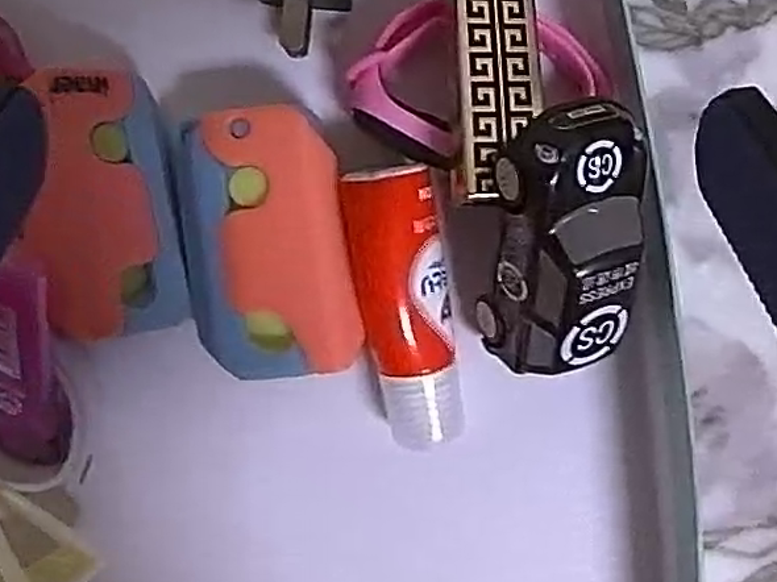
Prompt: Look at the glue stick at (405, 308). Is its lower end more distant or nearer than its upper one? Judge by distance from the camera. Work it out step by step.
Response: Ends: lower (428, 446); upper (382, 168)
Axis, upper to lower (right, down, forward): [0.15, 0.95, 0.27]
Result: more distant

